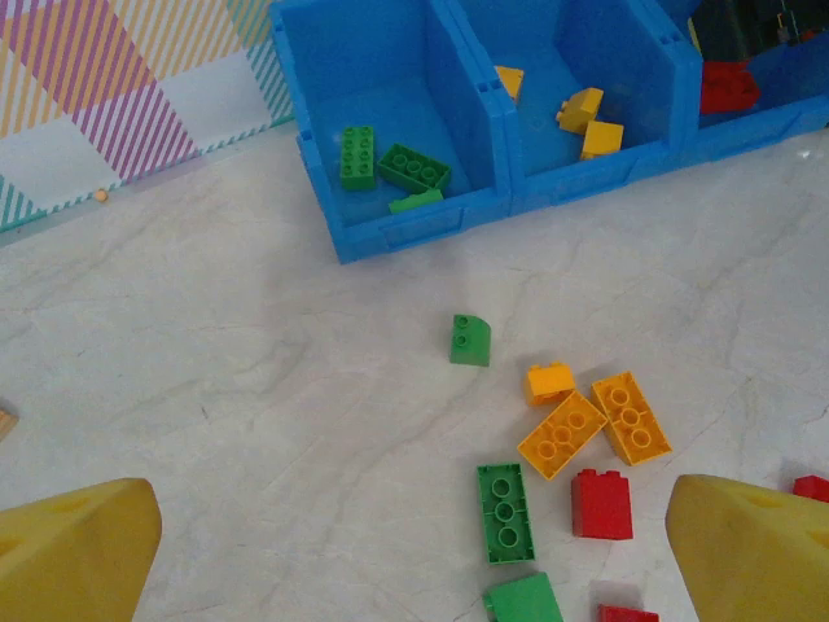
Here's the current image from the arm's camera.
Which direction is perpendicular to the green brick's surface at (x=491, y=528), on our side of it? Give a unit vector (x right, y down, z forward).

[-0.09, -0.45, -0.89]

